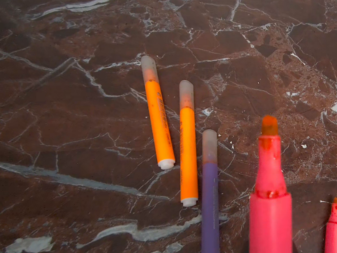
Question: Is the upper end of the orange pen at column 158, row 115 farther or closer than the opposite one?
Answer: Farther.

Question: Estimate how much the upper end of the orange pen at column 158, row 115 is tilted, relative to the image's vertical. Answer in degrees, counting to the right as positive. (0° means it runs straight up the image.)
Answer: -10

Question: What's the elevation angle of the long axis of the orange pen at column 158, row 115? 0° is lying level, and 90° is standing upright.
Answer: 0 degrees.

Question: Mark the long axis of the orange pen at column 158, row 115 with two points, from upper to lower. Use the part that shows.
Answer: column 147, row 55 and column 167, row 169

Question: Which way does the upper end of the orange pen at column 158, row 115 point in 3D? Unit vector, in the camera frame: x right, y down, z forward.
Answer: x=-0.14, y=-0.84, z=0.52

